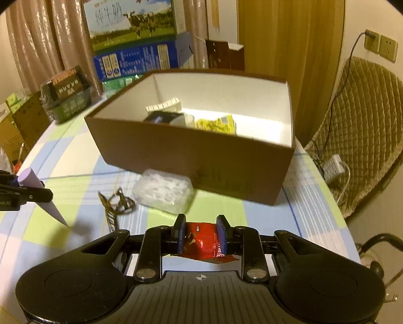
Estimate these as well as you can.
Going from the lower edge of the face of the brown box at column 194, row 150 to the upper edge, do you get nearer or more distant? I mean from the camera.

Nearer.

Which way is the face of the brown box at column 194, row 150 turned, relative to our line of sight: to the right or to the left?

To the left.

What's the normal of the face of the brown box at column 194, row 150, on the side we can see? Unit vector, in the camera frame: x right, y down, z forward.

(-0.35, 0.67, -0.65)

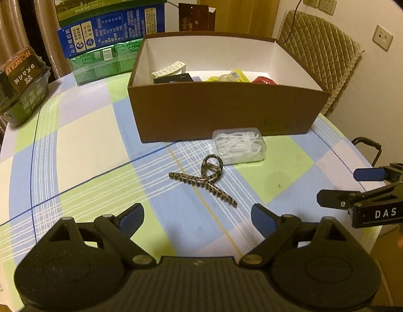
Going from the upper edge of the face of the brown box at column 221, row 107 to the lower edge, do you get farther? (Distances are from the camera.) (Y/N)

Y

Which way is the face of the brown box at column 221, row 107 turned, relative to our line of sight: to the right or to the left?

To the right.

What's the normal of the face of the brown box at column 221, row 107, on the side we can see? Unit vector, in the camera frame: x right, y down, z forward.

(0.13, 0.82, -0.56)

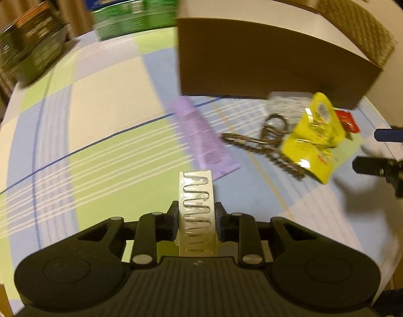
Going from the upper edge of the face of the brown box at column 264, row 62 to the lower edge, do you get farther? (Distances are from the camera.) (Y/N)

Y

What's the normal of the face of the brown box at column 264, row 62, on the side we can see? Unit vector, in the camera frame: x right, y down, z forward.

(0.04, 0.89, -0.46)

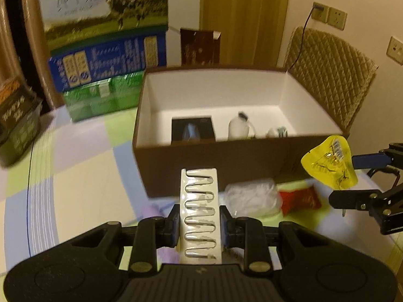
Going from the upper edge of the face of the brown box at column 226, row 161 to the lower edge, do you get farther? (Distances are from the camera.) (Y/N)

Y

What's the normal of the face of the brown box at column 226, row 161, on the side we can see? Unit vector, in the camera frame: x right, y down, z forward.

(0.14, 0.72, -0.68)

